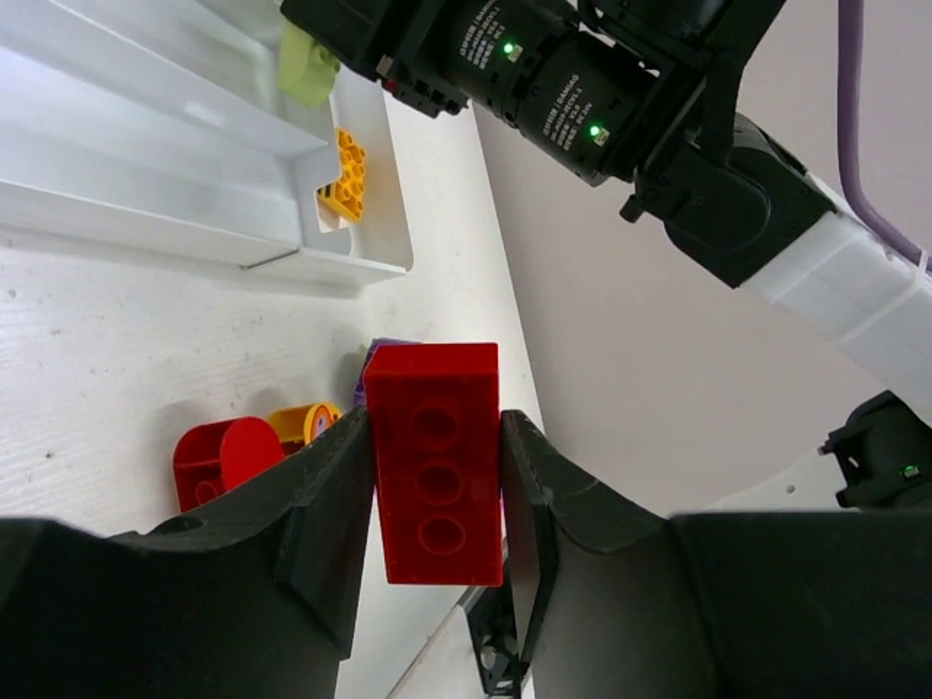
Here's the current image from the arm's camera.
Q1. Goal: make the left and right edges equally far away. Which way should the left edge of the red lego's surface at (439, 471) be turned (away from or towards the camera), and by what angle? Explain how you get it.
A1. Normal (right, down, forward): x=-0.05, y=0.33, z=-0.94
Result: Turn it 6° towards the camera.

